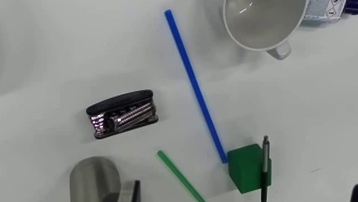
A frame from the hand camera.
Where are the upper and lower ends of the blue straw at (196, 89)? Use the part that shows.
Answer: (166, 10) and (225, 163)
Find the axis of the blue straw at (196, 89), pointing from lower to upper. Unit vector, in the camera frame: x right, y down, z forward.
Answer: (-0.35, -0.81, -0.47)
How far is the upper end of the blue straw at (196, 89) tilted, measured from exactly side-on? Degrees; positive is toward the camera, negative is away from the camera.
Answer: 29
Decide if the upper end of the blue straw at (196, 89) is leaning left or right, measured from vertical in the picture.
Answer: left
